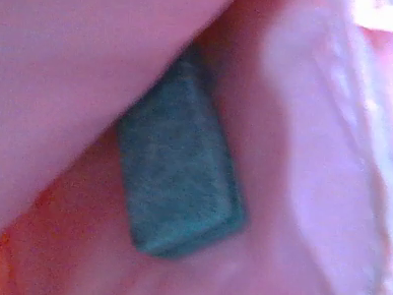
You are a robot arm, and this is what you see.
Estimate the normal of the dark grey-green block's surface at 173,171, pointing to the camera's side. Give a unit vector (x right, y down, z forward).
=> x=-0.49, y=-0.38, z=-0.79
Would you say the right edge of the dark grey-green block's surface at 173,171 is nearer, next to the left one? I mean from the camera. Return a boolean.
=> True
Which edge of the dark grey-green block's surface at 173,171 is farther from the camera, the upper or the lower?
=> The upper edge
